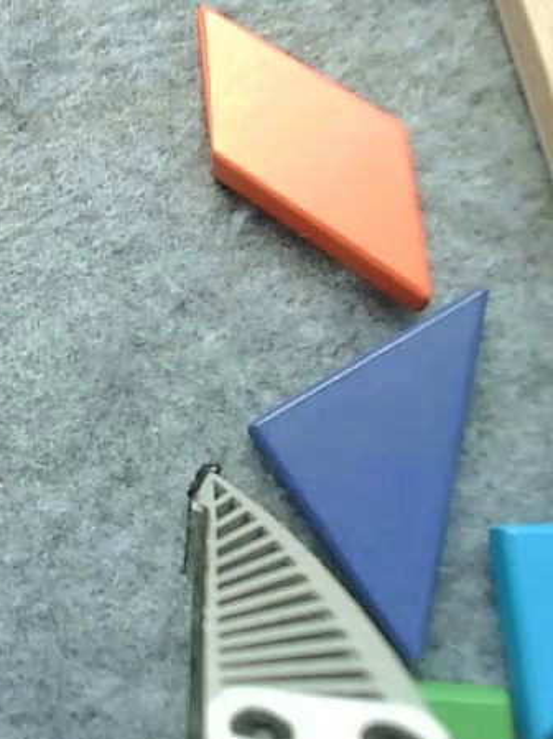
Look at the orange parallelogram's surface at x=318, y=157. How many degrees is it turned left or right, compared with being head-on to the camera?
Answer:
7° right.
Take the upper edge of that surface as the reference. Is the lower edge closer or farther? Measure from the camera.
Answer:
Closer.
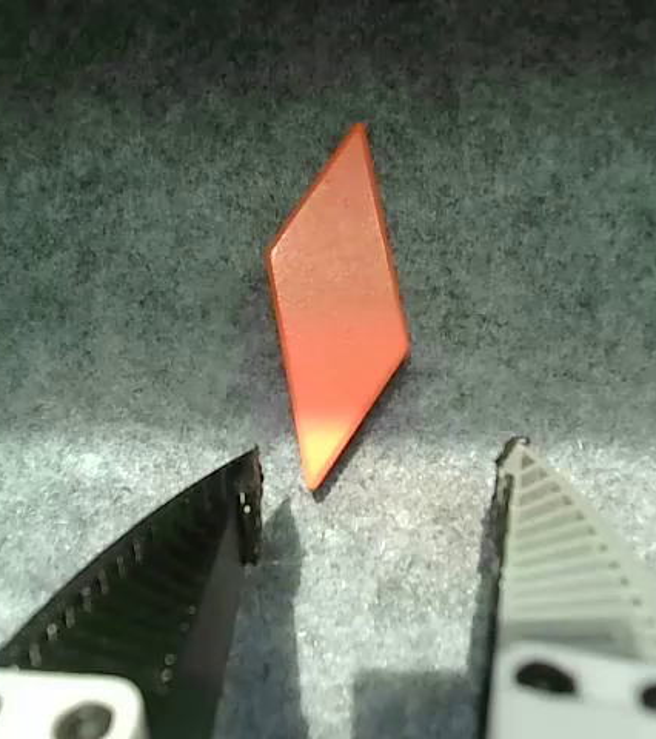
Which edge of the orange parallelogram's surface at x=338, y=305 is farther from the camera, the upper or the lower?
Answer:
The upper edge.
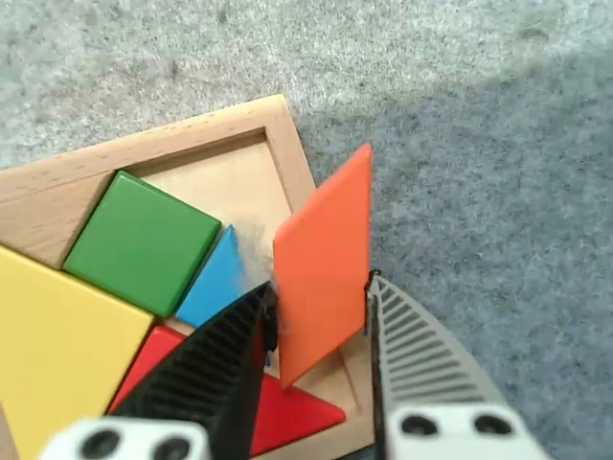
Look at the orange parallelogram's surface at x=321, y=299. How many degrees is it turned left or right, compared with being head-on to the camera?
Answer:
23° left.
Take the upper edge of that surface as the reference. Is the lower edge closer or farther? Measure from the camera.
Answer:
Farther.
